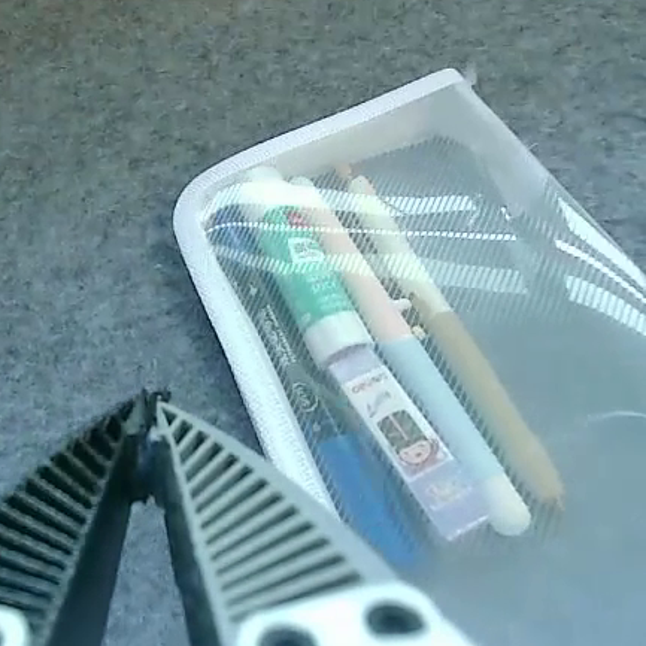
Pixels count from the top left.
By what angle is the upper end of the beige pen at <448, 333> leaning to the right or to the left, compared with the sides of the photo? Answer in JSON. {"direction": "left", "degrees": 32}
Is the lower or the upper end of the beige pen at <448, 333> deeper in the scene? the upper end
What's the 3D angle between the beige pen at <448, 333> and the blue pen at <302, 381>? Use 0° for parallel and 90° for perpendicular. 4°
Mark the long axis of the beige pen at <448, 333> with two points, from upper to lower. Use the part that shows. <350, 180> and <557, 505>
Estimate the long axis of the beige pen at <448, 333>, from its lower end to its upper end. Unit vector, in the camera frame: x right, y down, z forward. x=-0.38, y=-0.77, z=0.51
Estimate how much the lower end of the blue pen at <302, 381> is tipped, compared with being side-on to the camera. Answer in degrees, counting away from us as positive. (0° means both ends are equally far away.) -28
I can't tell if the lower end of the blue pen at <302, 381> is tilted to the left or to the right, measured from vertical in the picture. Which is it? right
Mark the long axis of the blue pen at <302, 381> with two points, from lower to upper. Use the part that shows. <403, 568> and <212, 215>
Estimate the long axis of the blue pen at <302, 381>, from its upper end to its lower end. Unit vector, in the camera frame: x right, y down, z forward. x=0.44, y=0.75, z=-0.49
